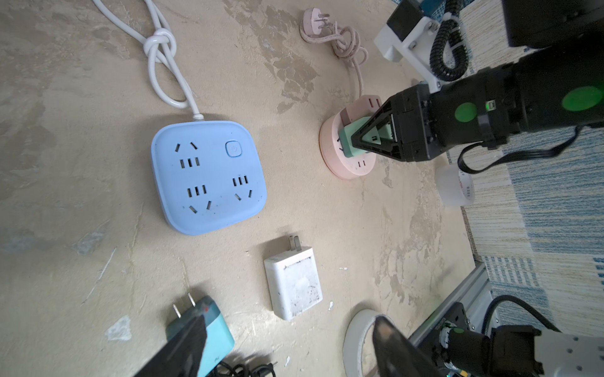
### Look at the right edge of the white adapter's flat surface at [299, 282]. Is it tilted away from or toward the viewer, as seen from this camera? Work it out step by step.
Normal (right, down, forward): x=0.57, y=-0.17, z=-0.80
Result: away from the viewer

